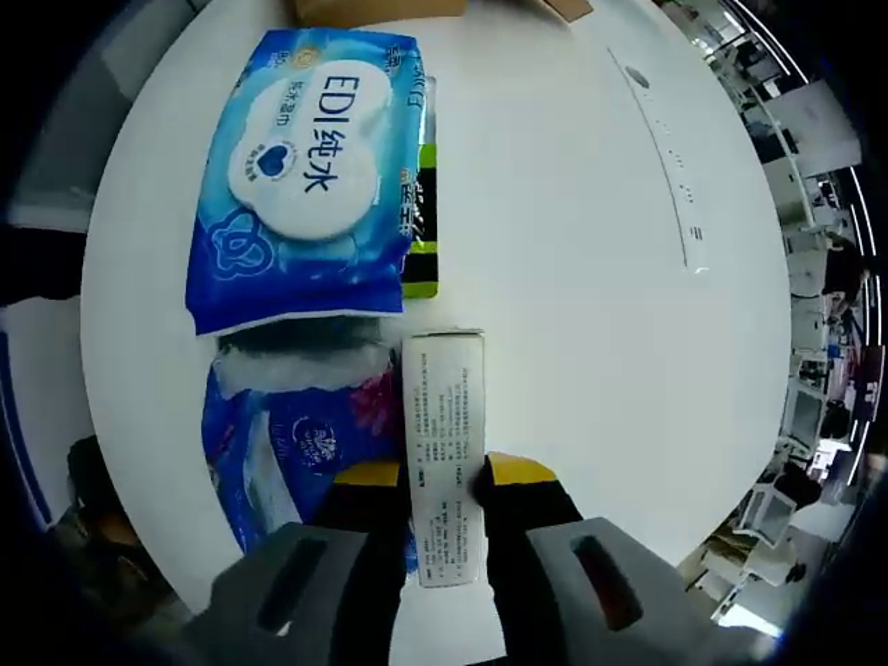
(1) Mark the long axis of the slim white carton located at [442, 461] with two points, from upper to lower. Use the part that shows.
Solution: [437, 331] and [449, 587]
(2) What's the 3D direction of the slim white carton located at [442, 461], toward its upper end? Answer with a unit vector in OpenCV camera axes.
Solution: x=-0.04, y=-0.99, z=0.14
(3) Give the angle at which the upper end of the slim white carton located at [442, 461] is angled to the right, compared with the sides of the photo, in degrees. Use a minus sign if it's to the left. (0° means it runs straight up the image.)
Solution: -3
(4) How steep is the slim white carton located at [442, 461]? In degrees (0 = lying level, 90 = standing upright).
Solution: 10°
